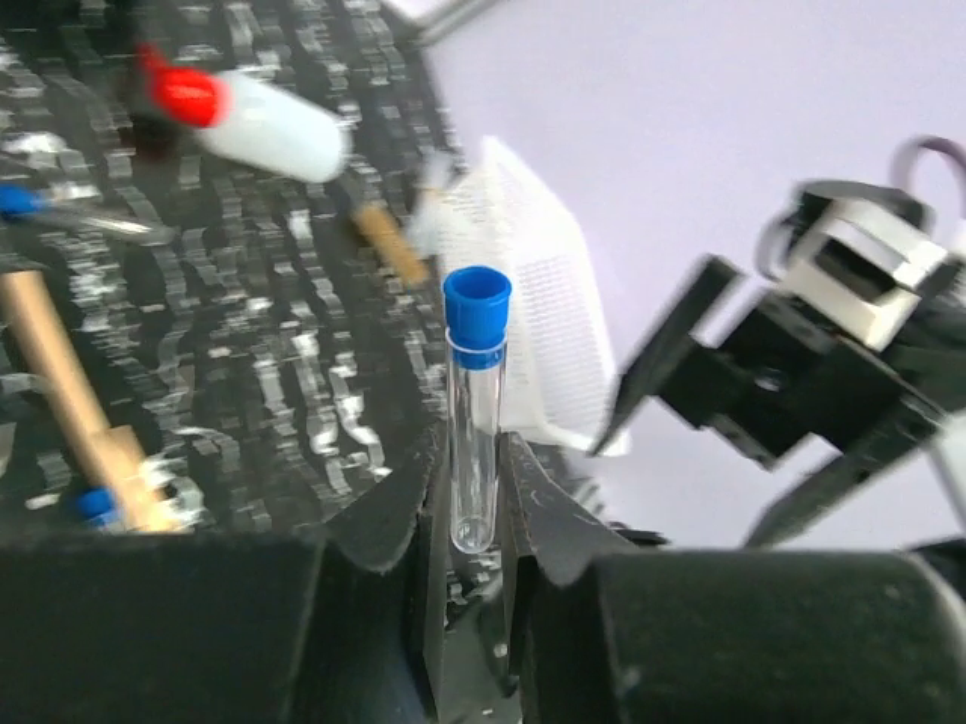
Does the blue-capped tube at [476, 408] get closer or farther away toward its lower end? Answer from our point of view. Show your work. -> Ends: lower [473, 552]; upper [479, 267]
Axis, upper to lower (right, down, forward): [-0.02, 0.69, 0.72]
Result: farther away
